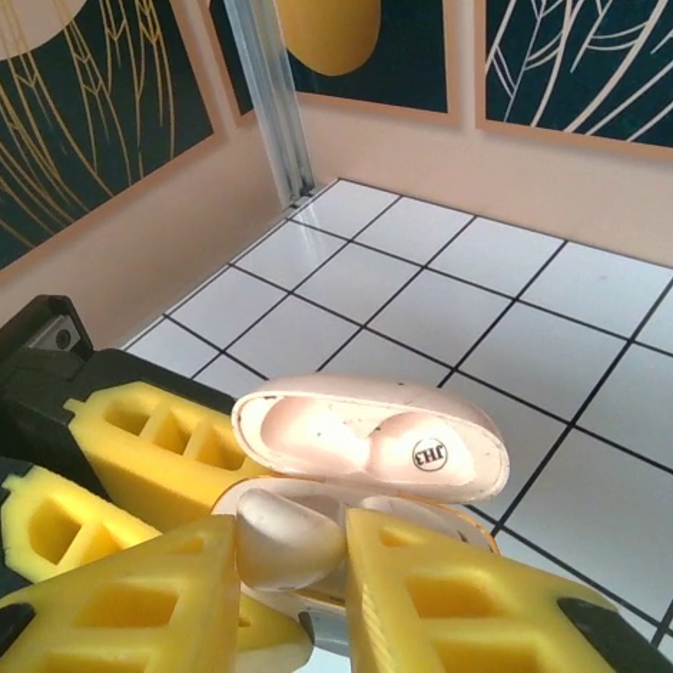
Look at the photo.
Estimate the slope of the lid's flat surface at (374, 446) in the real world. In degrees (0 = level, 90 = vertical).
55 degrees.
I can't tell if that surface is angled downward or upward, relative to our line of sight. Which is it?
Downward.
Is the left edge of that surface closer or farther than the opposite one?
Farther.
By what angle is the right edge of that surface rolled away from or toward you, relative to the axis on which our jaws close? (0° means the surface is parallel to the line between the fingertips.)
17 degrees toward me.
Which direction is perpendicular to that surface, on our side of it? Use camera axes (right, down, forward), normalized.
[-0.21, 0.19, -0.96]
